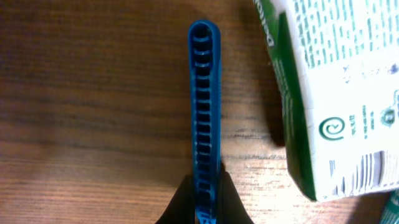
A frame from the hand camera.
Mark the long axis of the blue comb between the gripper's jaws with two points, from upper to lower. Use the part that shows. [205, 20] and [207, 223]
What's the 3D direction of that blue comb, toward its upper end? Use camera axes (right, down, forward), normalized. x=-0.02, y=-0.97, z=-0.26
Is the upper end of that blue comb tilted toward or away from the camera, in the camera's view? Toward.
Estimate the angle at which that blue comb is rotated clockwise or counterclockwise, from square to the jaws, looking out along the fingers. Counterclockwise by 1°.
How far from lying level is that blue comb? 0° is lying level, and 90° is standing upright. 1°.
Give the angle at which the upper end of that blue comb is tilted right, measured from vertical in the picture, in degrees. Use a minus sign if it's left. -1
